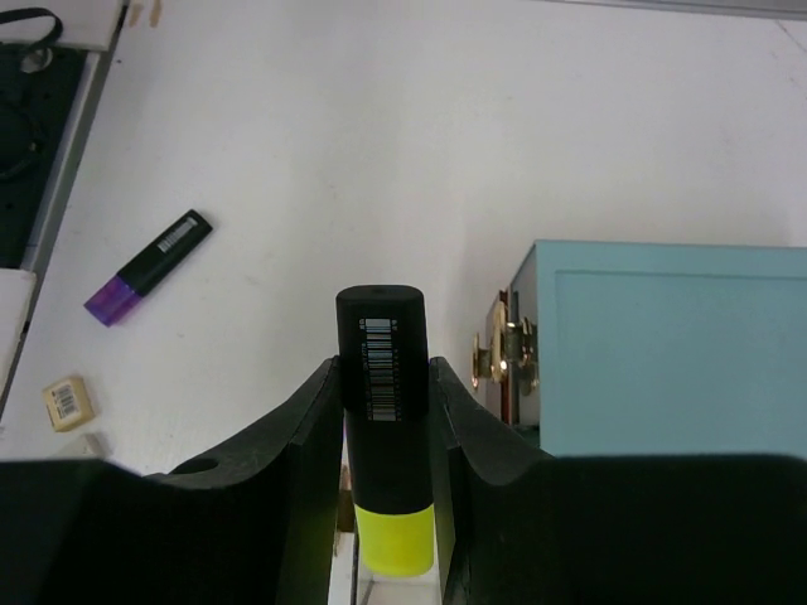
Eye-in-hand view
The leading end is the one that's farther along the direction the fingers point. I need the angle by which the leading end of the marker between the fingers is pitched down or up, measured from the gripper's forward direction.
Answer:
up by 62 deg
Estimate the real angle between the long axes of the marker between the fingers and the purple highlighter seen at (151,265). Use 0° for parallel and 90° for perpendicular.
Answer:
57 deg
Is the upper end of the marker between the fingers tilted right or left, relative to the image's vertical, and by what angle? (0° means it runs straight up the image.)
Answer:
left by 4 deg
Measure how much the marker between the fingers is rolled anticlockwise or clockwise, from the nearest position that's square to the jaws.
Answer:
anticlockwise by 2 deg
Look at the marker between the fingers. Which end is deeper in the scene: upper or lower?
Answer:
the lower end
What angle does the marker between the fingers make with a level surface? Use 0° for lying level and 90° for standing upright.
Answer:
37 deg
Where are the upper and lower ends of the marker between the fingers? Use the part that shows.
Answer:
(377,285) and (399,576)
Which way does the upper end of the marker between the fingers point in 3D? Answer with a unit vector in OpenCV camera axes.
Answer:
(-0.05, -0.93, -0.36)
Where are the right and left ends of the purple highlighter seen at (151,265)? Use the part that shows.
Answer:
(203,218) and (95,316)
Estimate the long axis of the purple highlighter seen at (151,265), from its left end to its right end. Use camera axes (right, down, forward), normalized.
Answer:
(0.66, -0.71, 0.24)
